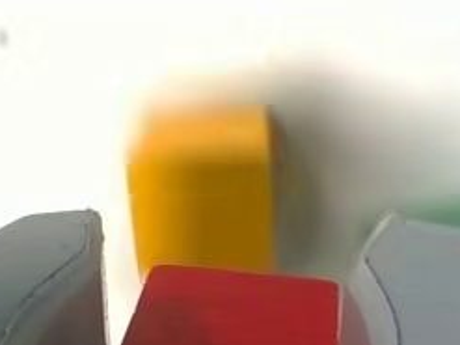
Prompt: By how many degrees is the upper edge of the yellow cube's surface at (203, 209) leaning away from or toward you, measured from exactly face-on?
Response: 24 deg toward.

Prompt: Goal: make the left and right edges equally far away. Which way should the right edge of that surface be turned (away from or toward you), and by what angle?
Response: Turn it 6 deg away from me.

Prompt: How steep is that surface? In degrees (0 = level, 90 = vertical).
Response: 1 deg.

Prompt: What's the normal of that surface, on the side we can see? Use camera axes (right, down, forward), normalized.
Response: (-0.06, 0.35, -0.93)

